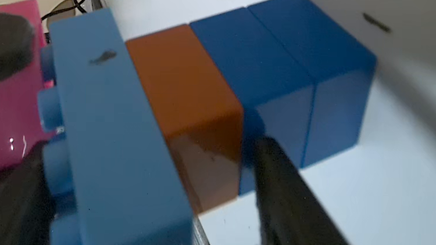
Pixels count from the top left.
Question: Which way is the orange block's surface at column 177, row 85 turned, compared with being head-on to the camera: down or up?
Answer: Up.

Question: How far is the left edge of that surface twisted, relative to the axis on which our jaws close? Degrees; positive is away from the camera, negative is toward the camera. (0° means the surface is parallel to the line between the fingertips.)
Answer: 3

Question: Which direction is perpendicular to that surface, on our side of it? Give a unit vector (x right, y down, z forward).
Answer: [0.05, -0.65, -0.76]

